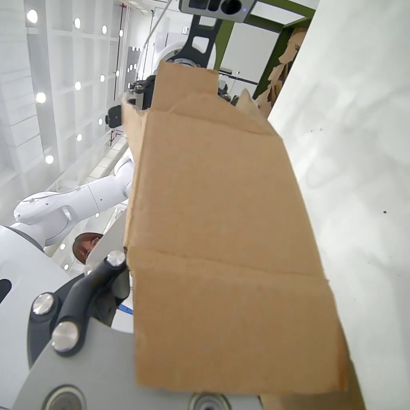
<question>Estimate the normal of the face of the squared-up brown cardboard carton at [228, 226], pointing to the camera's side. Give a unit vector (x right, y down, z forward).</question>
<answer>x=0.27, y=-0.50, z=-0.82</answer>
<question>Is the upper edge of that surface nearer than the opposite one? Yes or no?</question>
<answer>no</answer>
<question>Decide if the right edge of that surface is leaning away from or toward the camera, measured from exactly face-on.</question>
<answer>away</answer>
